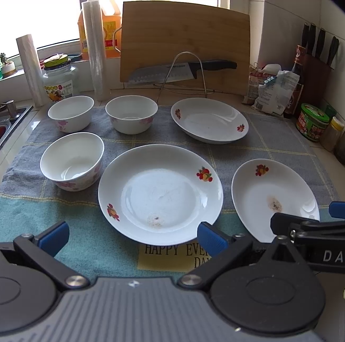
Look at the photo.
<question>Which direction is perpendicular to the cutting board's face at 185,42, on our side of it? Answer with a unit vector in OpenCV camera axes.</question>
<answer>(-0.01, 0.43, -0.90)</answer>
